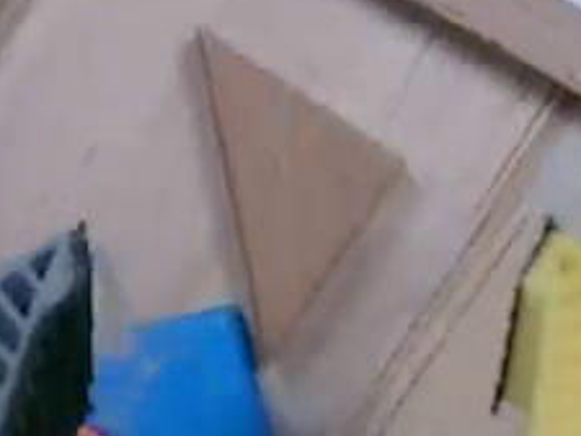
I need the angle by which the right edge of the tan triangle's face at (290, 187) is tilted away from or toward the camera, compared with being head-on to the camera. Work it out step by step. Normal (right, down, forward): (-0.08, 0.12, -0.99)
Result: Toward the camera by 5 degrees.
